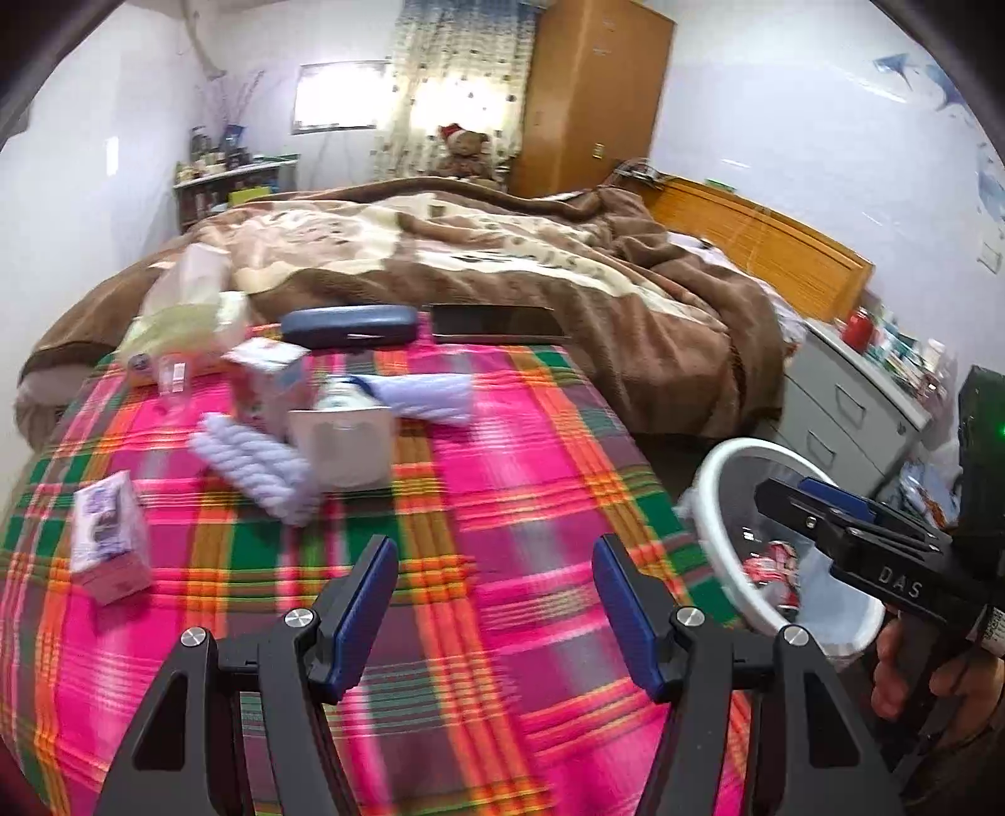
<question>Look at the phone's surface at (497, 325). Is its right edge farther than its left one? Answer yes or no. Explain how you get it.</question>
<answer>Normal (right, down, forward): (0.19, -0.72, -0.66)
Result: yes</answer>
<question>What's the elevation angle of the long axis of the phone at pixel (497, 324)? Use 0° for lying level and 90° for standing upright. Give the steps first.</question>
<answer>Ends: right (568, 328); left (426, 323)
Axis, left to right (right, down, forward): (0.95, -0.03, 0.31)
Up: (0.15, -0.78, -0.60)
Result: 1 degree</answer>
